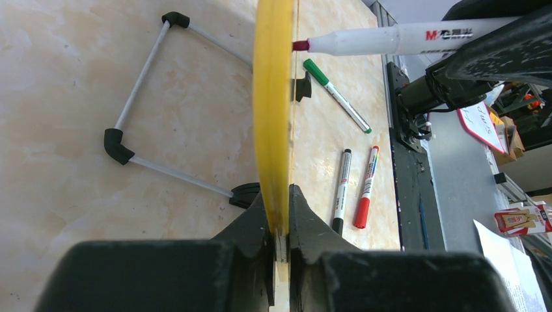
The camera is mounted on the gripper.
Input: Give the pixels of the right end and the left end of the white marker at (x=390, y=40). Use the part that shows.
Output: (x=515, y=29) and (x=293, y=48)
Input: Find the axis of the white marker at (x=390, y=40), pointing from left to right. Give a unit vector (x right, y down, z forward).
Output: x=0.99, y=-0.05, z=-0.12
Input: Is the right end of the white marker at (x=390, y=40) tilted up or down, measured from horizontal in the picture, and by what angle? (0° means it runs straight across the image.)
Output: Up by 5 deg
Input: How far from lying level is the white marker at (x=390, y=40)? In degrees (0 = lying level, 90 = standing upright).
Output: 44 deg
